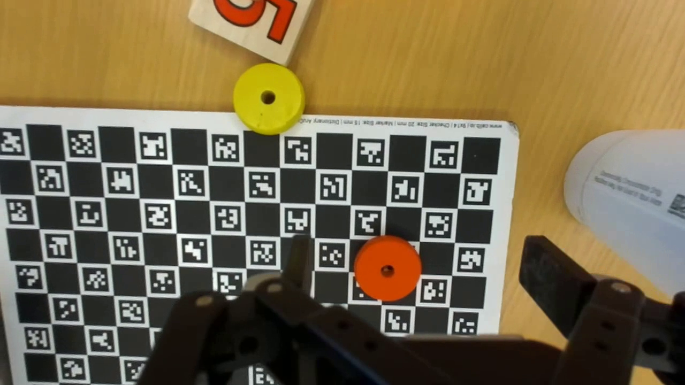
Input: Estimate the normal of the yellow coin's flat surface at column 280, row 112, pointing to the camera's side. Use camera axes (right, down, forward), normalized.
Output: [-0.02, -0.02, -1.00]
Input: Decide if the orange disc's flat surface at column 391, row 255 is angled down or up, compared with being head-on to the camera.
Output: down
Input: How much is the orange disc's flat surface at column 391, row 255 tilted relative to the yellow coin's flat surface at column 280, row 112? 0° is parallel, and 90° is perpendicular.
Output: 12°
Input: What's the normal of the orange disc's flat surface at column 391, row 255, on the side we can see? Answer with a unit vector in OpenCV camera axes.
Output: [-0.03, 0.20, -0.98]
